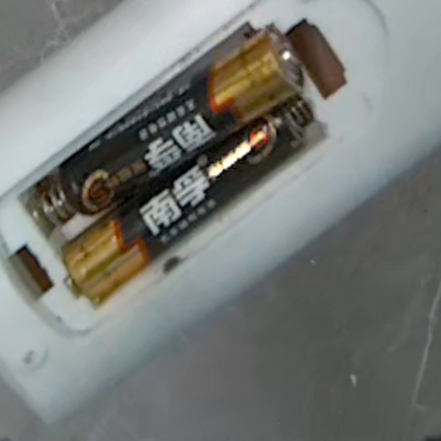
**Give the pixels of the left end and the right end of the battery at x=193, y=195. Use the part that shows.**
x=71, y=283 and x=310, y=112

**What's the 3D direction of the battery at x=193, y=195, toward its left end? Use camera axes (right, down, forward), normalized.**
(-0.82, 0.53, 0.20)

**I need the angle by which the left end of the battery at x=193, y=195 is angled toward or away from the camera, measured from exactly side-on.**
Away from the camera by 13 deg.

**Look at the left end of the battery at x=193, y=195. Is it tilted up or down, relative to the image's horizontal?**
Down.

